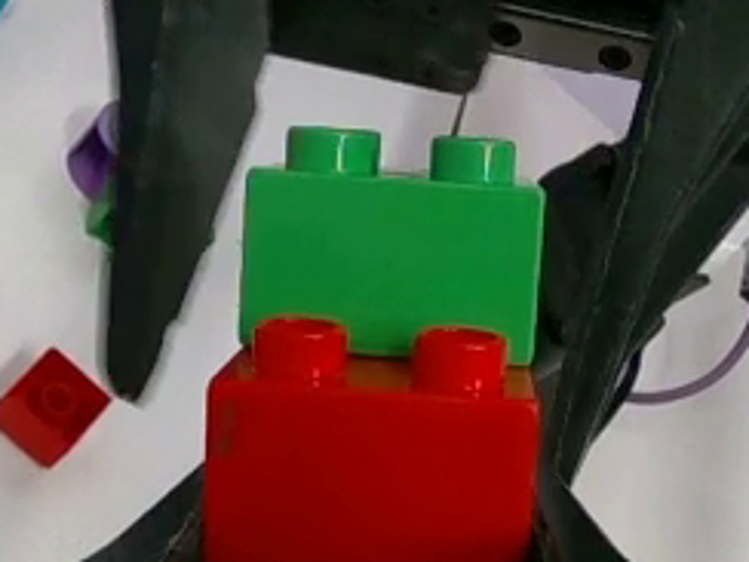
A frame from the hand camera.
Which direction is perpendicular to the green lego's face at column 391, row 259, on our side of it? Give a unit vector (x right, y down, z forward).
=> [0.01, 0.08, -1.00]
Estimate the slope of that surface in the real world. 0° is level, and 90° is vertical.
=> 54°
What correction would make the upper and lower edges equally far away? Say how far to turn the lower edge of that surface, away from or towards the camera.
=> turn it 3° towards the camera
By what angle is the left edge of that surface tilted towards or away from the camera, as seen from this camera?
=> 2° towards
